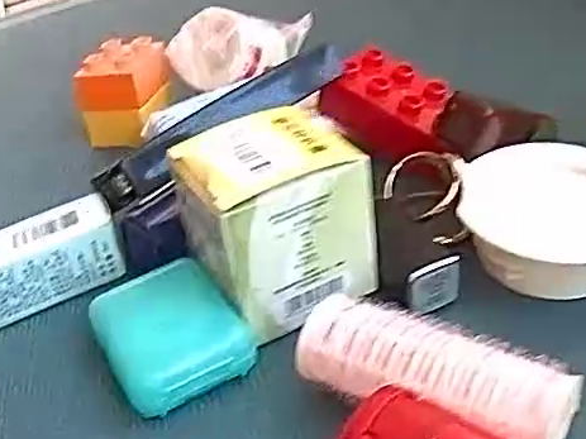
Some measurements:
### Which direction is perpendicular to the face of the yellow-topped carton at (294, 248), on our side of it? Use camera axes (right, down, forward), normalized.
[0.44, 0.46, -0.77]

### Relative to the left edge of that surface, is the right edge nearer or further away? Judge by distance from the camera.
Further away.

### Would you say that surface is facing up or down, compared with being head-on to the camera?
Down.

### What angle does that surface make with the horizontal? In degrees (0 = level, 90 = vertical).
89°.

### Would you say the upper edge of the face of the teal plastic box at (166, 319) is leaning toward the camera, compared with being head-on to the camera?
No.

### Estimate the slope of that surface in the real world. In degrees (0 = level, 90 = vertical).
3°.

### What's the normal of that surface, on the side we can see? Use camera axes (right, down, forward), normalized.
[-0.12, -0.80, -0.59]

